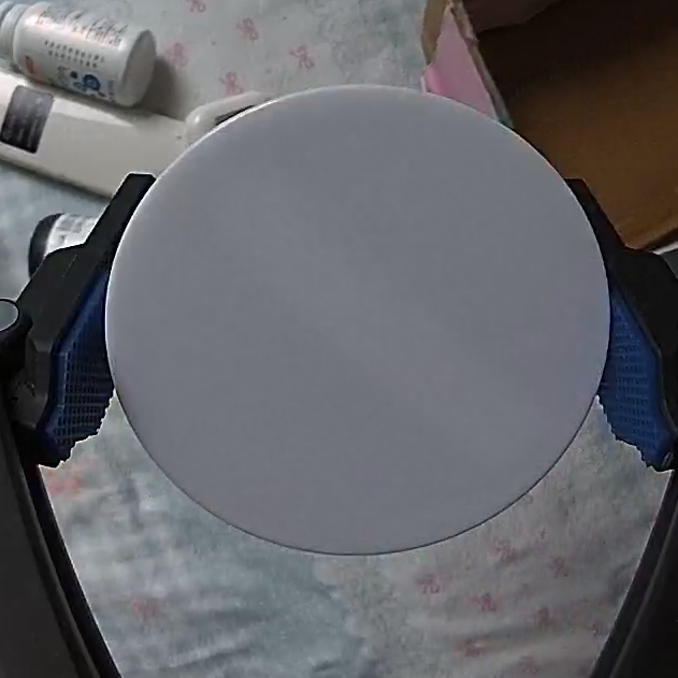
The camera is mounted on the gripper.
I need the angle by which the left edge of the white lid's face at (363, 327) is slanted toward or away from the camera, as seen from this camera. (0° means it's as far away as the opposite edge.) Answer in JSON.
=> {"direction": "toward", "degrees": 4}
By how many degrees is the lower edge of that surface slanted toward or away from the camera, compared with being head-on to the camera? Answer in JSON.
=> {"direction": "away", "degrees": 3}
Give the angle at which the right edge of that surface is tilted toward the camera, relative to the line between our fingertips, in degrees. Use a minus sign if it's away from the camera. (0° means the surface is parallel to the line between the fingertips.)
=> -2
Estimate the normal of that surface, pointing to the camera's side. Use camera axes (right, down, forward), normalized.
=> [0.03, 0.07, -1.00]
